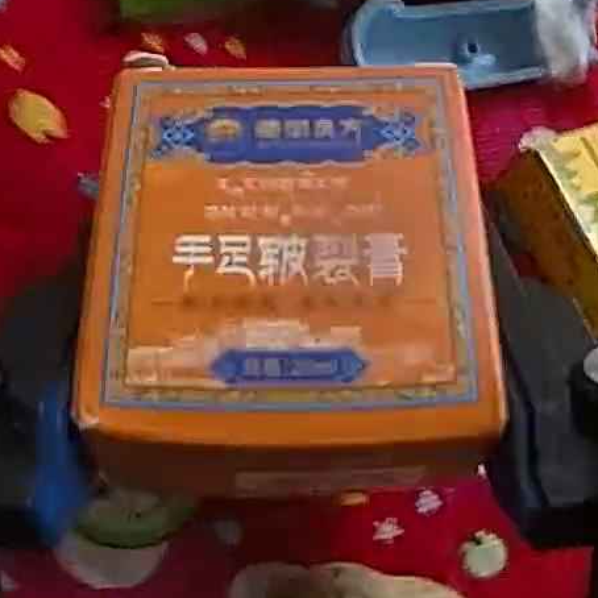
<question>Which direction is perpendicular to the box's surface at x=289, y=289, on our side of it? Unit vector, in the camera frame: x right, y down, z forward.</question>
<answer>(-0.03, -0.33, -0.94)</answer>
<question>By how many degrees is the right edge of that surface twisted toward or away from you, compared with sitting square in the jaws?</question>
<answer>3 deg toward me</answer>
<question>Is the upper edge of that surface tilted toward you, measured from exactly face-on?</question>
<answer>no</answer>
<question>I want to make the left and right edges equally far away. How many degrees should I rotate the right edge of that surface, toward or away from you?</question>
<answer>turn it 3 deg away from me</answer>
